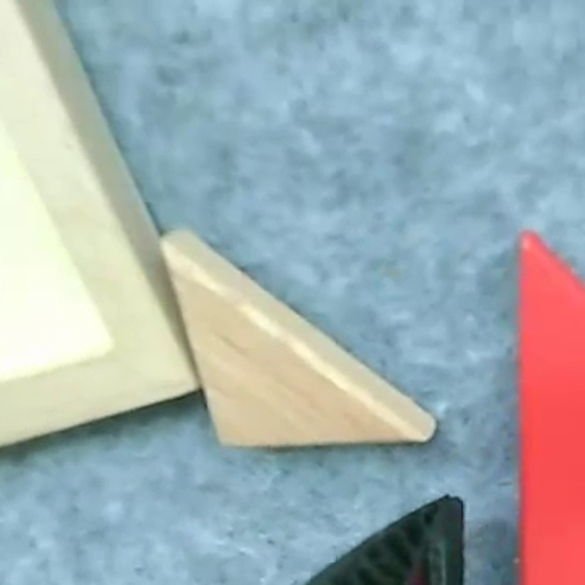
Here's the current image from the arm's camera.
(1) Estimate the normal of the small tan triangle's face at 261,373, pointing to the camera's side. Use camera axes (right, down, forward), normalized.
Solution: x=-0.37, y=0.29, z=-0.88
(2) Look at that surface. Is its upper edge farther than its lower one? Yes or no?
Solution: No.
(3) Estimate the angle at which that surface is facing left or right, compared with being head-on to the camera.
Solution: 26 degrees left.
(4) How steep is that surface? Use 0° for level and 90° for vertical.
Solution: 5 degrees.
